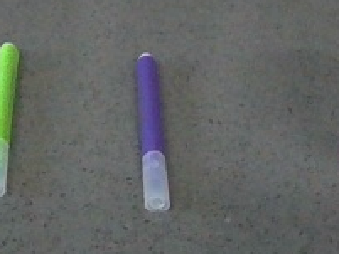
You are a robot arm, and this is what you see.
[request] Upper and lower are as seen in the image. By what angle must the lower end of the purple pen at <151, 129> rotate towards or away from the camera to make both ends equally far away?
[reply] Turn it 44 degrees away from the camera
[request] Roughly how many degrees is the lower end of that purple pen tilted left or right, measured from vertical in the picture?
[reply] 4 degrees right
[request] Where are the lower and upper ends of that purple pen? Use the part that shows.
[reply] <157, 210> and <145, 52>
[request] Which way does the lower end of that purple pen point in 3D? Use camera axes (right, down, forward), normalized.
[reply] [0.07, 0.72, -0.69]
